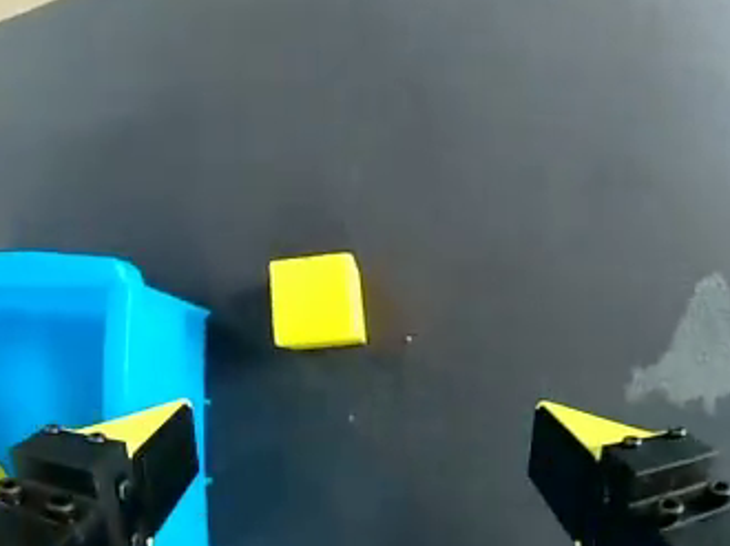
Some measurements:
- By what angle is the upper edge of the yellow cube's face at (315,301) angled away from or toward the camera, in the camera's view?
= 6 degrees away
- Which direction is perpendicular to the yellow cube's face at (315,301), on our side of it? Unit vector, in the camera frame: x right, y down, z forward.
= [-0.03, -0.17, -0.99]
